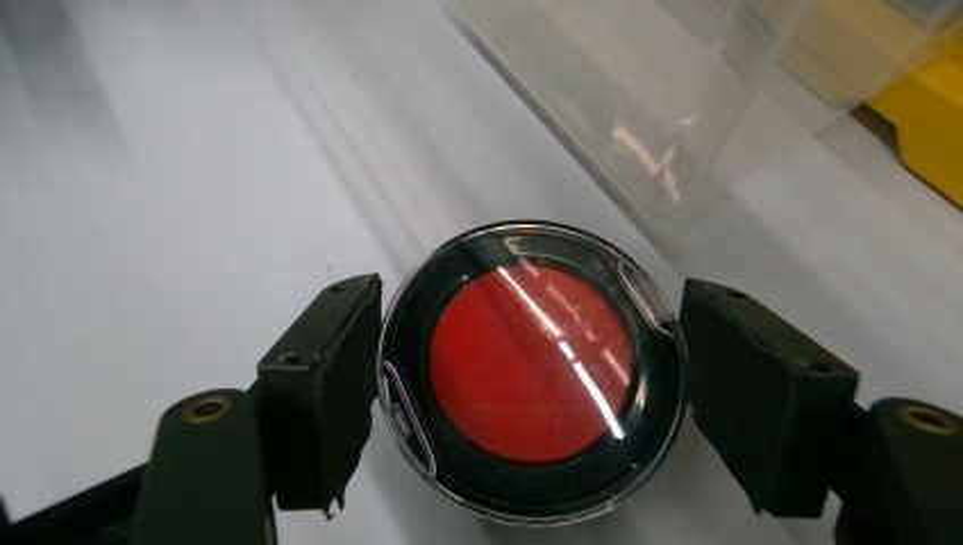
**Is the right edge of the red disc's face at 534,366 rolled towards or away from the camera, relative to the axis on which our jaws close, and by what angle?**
Towards by 3 degrees

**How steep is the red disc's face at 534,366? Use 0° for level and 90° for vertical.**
2 degrees

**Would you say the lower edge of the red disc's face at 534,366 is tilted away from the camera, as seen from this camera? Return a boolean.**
False

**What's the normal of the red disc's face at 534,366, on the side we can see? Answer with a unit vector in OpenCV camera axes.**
x=-0.03, y=-0.37, z=-0.93

